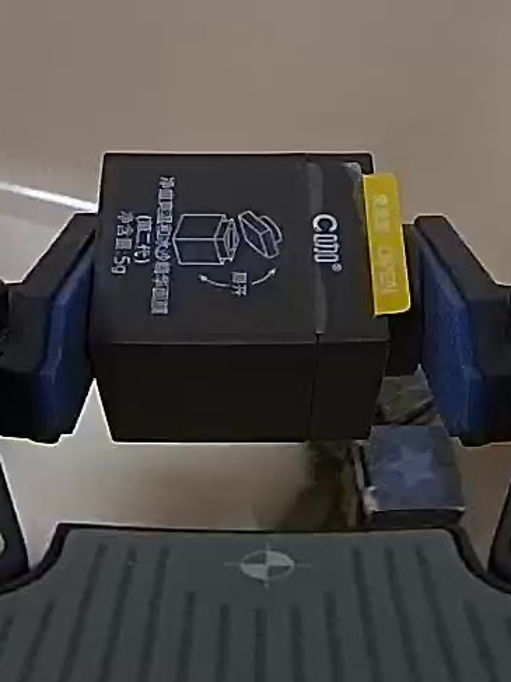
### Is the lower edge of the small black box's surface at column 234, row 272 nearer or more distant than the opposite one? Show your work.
Normal (right, down, forward): (0.03, -0.46, -0.89)
Result: nearer

